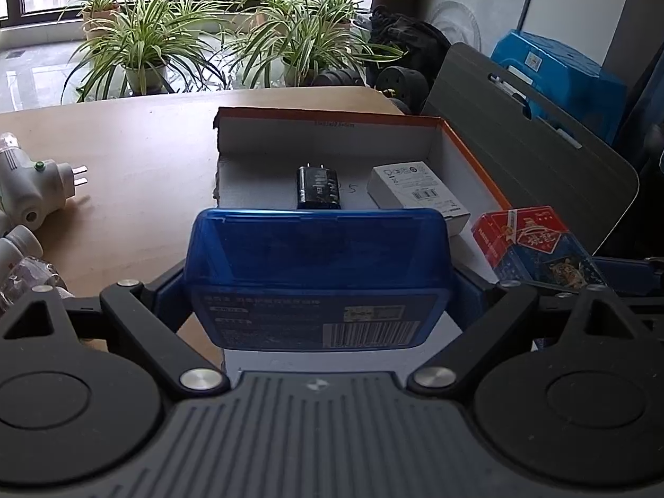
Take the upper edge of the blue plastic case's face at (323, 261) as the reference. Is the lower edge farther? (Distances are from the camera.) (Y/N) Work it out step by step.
Normal (right, down, forward): x=0.04, y=-0.25, z=-0.97
Result: N
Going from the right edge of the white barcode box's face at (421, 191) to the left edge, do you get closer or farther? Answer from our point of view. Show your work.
Normal (right, down, forward): x=0.20, y=-0.65, z=-0.73
Result: closer
